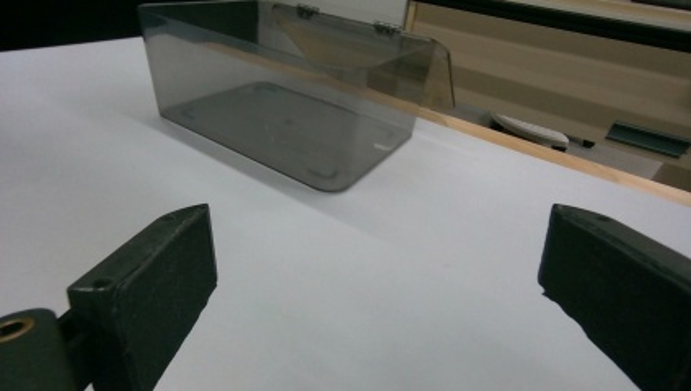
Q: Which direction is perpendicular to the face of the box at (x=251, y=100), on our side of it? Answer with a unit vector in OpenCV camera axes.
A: (-0.53, 0.46, -0.72)
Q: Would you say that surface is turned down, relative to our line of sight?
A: yes
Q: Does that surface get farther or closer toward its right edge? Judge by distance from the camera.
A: closer
